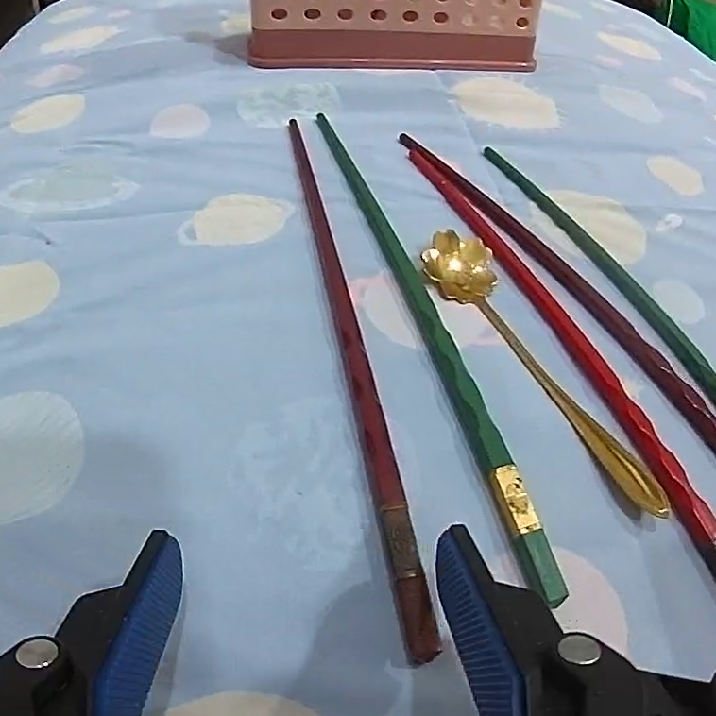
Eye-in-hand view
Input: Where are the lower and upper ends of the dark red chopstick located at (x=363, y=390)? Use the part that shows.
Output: (x=427, y=662) and (x=290, y=120)
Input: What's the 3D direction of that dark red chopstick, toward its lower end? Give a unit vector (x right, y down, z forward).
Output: (0.20, 0.77, -0.61)
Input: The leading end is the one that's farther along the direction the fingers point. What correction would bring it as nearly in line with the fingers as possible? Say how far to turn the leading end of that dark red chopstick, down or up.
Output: turn it 38 deg down
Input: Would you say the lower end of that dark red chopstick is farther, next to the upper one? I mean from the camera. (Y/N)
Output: N
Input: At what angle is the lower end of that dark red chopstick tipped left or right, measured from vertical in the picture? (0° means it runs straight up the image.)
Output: 14 deg right
